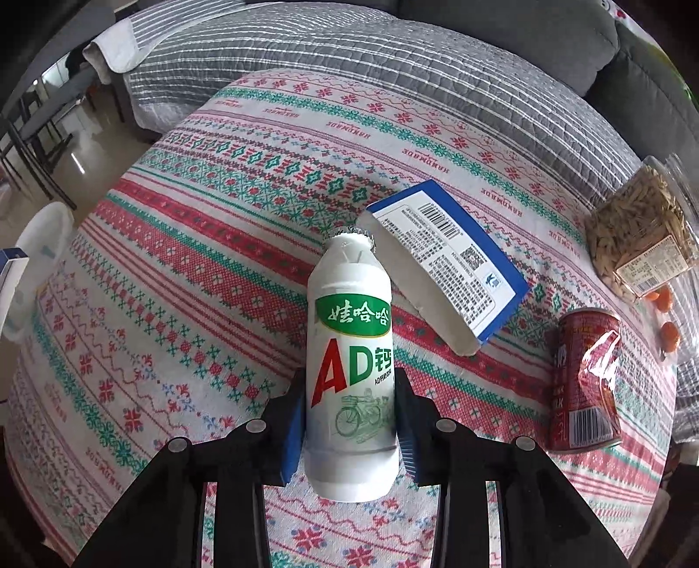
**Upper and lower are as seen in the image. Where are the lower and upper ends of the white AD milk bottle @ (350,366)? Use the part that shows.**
(354,502) and (346,229)

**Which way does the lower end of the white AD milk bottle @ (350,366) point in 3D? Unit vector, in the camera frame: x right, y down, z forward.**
x=0.02, y=0.92, z=-0.40

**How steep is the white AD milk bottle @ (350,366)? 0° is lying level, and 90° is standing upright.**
1°

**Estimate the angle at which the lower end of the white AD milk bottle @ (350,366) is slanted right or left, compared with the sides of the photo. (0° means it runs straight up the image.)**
1° right

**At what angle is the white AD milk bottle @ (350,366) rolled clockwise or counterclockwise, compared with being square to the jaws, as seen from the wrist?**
2° counterclockwise

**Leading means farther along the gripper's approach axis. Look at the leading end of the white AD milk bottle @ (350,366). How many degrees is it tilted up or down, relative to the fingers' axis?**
57° up

